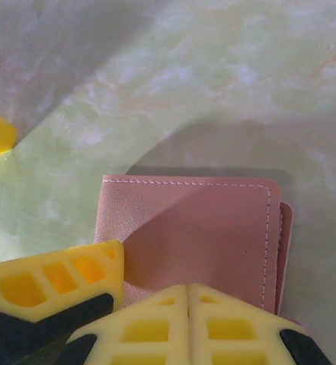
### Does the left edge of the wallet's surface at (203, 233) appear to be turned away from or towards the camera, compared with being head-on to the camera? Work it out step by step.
Normal (right, down, forward): [-0.37, -0.10, -0.92]
Result: away

